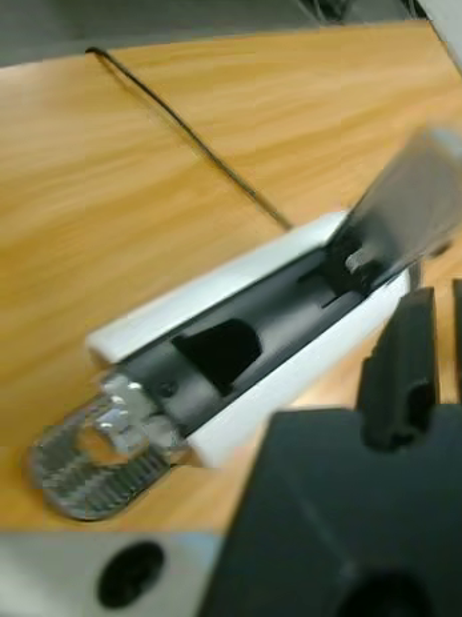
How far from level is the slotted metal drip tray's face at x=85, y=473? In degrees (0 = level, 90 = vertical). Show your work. Normal (right, down, forward): (0.22, -0.30, -0.93)
Up: (0.21, -0.30, -0.93)
Result: 1°.
